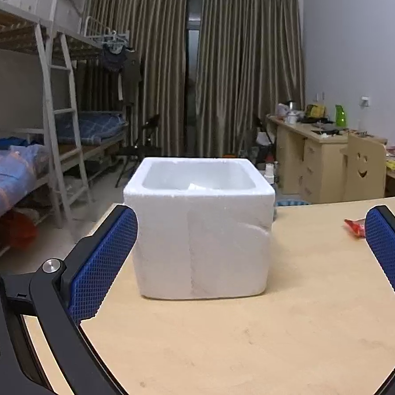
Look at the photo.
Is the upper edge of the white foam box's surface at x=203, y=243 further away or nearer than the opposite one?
Nearer.
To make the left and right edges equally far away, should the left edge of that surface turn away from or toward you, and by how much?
Turn it 4 degrees away from me.
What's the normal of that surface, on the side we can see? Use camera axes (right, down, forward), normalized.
[0.03, 0.38, -0.93]
